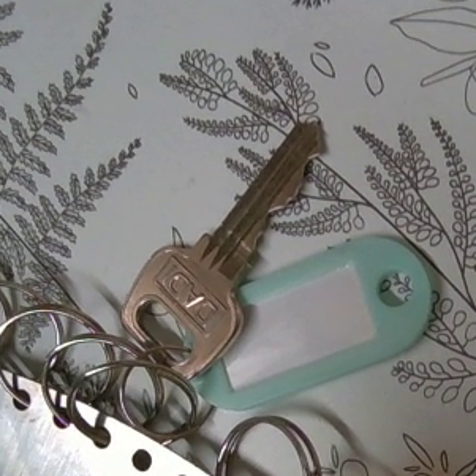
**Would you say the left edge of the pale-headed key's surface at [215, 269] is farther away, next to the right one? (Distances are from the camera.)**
yes

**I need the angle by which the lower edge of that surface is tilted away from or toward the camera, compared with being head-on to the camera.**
7° toward

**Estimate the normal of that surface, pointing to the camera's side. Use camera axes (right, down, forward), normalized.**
x=-0.43, y=-0.15, z=-0.89

